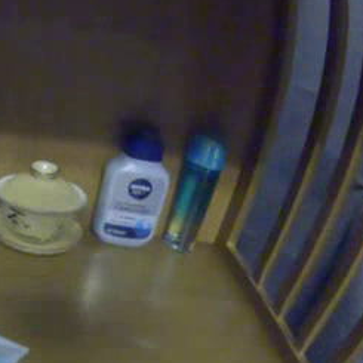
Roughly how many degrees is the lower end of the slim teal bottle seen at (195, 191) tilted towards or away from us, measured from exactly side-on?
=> 24 degrees away
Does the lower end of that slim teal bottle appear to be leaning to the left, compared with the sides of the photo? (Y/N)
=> Y
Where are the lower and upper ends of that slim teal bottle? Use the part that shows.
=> (174, 250) and (212, 133)
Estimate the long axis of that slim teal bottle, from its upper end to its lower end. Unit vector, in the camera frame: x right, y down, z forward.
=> (-0.27, 0.88, 0.39)
